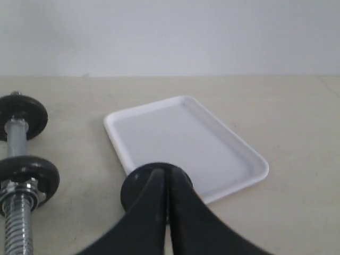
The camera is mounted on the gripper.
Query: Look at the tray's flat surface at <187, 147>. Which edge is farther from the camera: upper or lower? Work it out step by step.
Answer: Normal (right, down, forward): x=0.00, y=-0.82, z=-0.57
Result: upper
